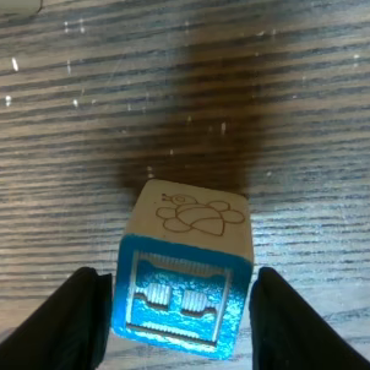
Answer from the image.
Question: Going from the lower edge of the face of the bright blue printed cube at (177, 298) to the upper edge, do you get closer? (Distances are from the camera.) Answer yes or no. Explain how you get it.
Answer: Normal (right, down, forward): [-0.09, 0.25, -0.96]
Result: Yes

